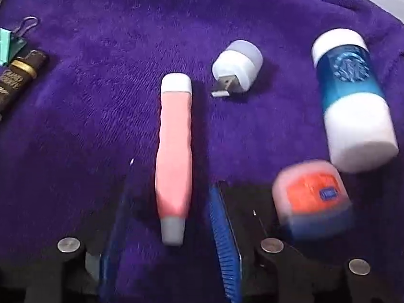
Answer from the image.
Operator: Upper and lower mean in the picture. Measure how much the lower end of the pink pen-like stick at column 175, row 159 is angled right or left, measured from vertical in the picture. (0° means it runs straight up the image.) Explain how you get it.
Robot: Ends: lower column 172, row 246; upper column 177, row 73
Result: left by 2°
